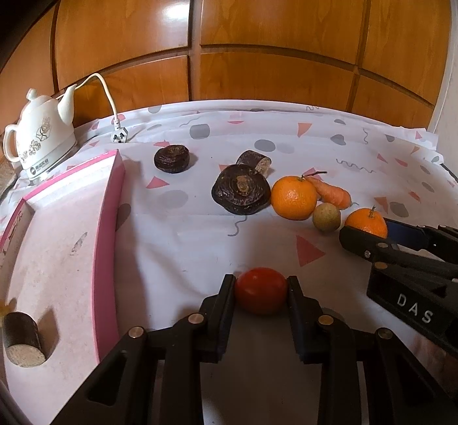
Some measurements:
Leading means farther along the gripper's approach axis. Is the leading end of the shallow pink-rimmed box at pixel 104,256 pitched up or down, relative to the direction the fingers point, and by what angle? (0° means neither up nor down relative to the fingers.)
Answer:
Up by 34°.
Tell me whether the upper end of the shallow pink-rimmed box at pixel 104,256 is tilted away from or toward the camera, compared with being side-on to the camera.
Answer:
Away.
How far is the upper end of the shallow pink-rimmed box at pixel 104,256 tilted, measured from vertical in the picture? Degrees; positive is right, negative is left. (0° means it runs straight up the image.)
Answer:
3
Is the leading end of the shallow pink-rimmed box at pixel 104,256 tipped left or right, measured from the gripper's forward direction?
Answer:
Left.
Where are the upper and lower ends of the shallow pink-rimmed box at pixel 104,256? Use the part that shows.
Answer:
123,153 and 111,361
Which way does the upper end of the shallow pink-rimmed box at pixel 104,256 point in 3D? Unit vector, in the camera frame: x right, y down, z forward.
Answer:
(-0.32, -0.65, 0.69)
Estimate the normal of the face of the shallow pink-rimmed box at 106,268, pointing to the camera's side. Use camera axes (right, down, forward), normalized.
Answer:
(0.95, -0.20, 0.26)
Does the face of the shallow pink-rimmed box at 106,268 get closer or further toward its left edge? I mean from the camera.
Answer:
Closer.
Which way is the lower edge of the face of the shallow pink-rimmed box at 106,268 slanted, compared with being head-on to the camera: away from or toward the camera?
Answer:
Toward.
